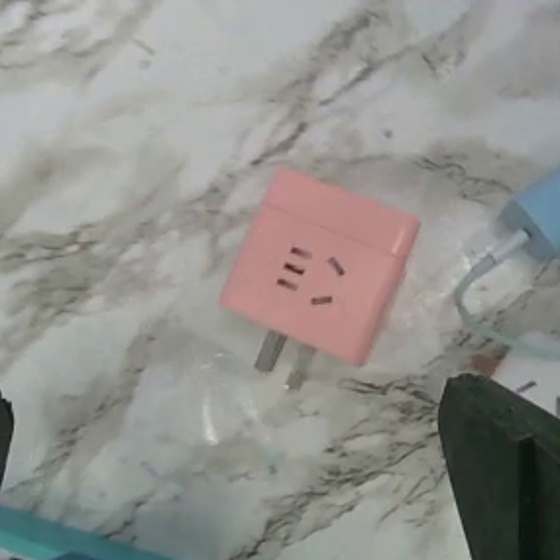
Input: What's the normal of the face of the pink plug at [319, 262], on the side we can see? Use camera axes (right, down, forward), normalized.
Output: [-0.16, -0.09, -0.98]
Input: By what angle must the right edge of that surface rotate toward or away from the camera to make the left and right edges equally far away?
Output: Turn it 6° away from the camera
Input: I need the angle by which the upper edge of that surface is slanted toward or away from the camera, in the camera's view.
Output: 6° away
